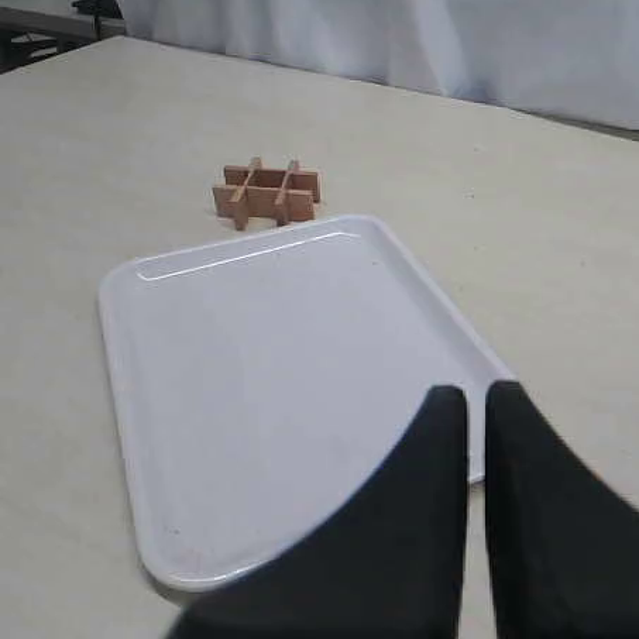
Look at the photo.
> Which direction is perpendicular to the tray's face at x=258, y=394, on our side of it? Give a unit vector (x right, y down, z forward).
[-0.07, -0.79, -0.61]
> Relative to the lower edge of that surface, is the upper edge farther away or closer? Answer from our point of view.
Farther away.
